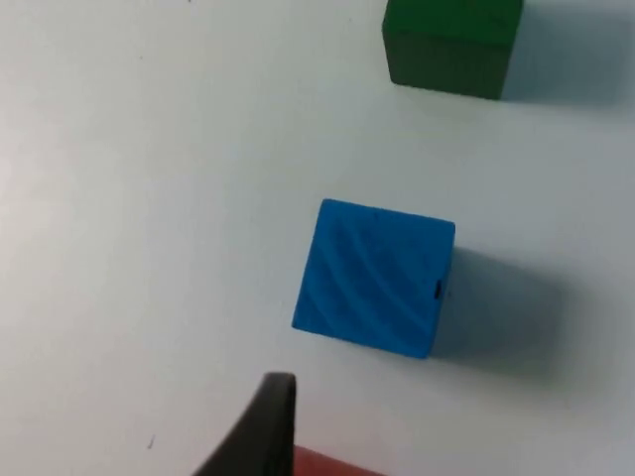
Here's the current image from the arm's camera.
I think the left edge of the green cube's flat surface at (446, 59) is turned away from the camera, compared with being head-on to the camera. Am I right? yes
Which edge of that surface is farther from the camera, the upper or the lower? lower
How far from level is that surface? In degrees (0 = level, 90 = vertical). 89 deg
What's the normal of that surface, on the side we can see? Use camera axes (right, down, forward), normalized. (-0.25, 0.96, -0.15)
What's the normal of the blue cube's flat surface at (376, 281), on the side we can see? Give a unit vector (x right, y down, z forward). (-0.20, -0.25, -0.95)
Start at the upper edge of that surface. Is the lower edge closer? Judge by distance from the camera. yes
